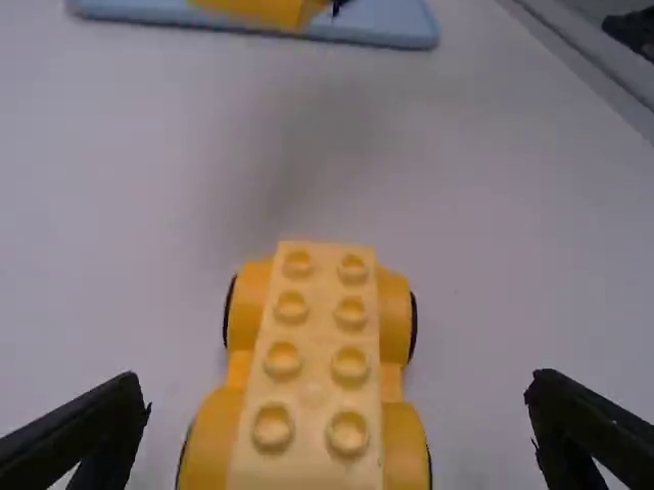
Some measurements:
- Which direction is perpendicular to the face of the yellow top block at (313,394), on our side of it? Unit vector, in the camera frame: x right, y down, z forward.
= [0.07, -0.71, -0.70]
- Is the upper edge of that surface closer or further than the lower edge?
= Further.
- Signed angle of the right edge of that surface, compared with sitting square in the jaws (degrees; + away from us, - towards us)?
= 5
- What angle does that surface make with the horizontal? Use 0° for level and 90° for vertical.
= 1°.
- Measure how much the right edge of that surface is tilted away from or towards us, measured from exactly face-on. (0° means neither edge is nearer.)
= 2° away from us.
